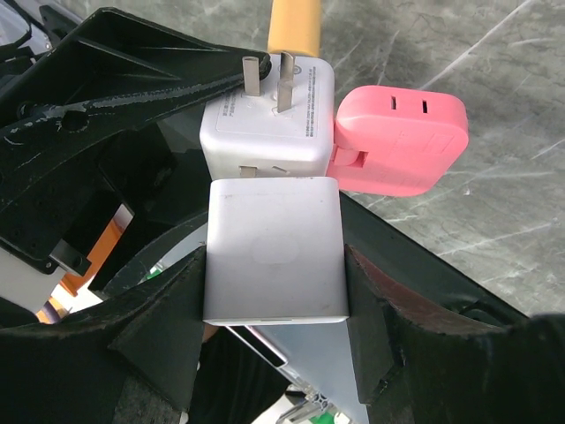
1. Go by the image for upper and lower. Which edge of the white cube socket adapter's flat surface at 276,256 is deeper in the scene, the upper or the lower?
the upper edge
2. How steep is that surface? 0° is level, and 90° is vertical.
70 deg
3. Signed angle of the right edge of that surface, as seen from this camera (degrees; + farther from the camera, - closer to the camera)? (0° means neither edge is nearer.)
-1
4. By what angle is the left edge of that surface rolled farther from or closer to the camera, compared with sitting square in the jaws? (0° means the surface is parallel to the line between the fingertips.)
closer to the camera by 2 deg
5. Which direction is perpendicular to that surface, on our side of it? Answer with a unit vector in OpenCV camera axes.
x=0.00, y=-0.35, z=-0.94
